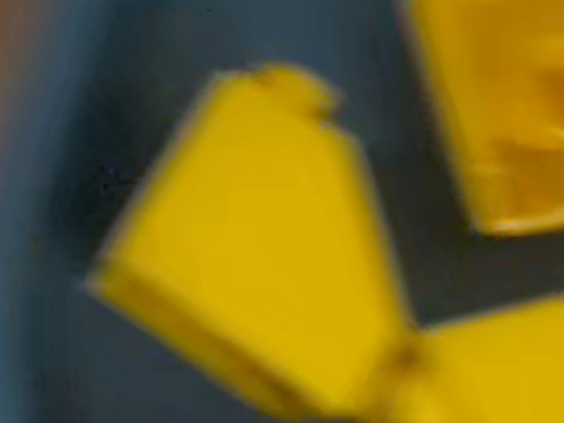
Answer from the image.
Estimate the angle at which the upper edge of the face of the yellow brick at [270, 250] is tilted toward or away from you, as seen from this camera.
5° away from me
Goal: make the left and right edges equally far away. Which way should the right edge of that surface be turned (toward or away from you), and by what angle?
turn it 15° toward me
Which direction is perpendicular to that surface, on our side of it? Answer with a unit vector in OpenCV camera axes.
(0.26, -0.10, -0.96)
